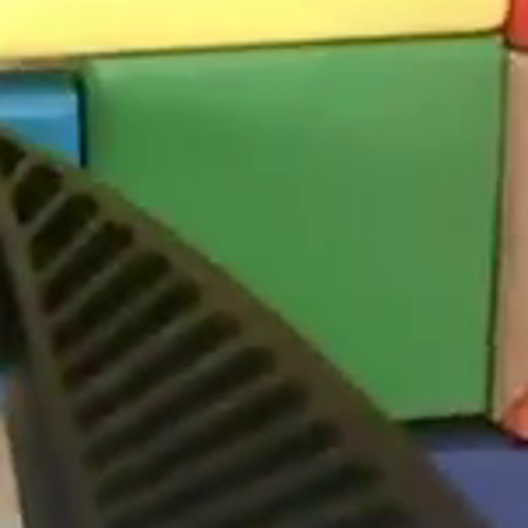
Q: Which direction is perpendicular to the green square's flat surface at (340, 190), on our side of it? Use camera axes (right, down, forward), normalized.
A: (0.19, 0.41, -0.89)
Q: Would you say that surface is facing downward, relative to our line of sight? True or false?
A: true
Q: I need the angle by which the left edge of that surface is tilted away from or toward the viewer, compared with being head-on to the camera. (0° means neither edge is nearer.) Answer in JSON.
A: {"direction": "toward", "degrees": 15}
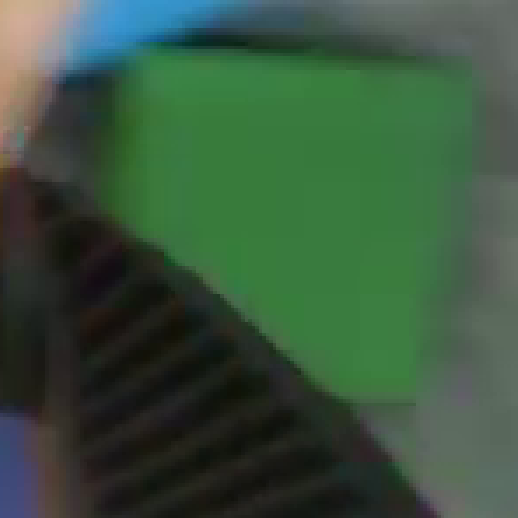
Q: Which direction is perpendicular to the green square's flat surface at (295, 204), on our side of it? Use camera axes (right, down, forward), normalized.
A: (0.31, 0.24, -0.92)
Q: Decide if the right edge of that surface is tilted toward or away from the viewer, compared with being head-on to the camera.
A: away
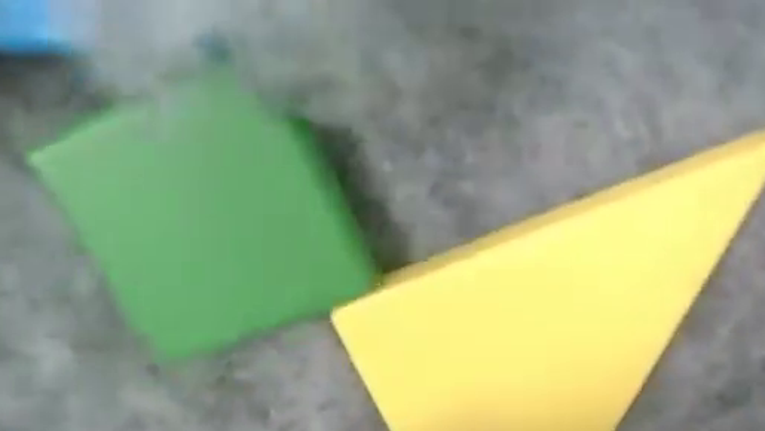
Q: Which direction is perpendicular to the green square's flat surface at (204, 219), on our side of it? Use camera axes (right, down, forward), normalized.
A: (-0.04, 0.20, -0.98)
